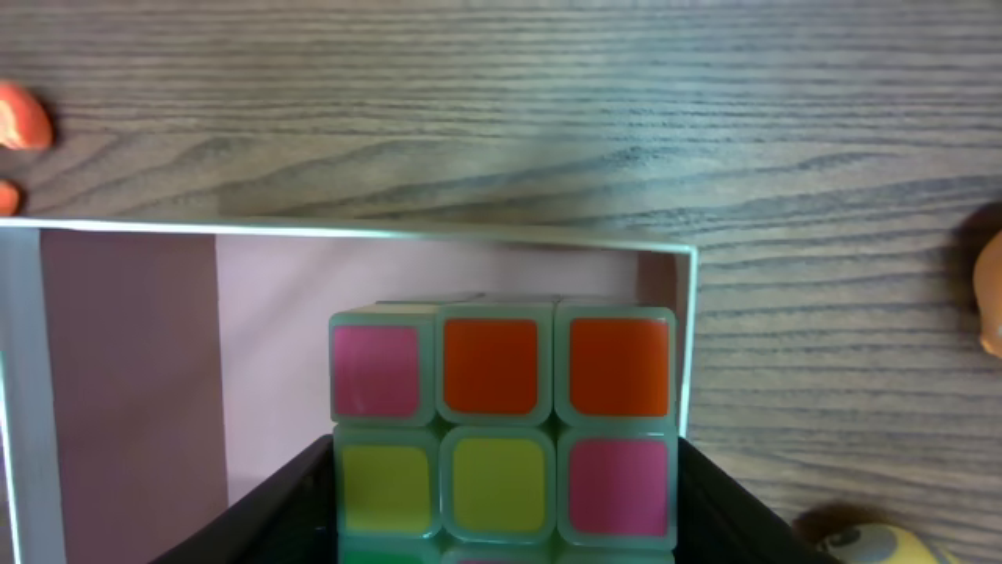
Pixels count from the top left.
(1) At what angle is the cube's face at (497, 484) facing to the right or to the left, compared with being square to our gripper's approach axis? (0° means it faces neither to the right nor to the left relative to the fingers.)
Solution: Left by 6°
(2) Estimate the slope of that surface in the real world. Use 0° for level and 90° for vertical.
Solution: 8°
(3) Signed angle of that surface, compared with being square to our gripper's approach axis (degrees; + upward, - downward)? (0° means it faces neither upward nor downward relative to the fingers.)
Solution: 25
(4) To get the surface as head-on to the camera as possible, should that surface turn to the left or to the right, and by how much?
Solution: Turn it right by 7°
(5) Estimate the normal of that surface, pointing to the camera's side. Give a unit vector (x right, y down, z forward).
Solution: x=-0.10, y=-0.01, z=-1.00
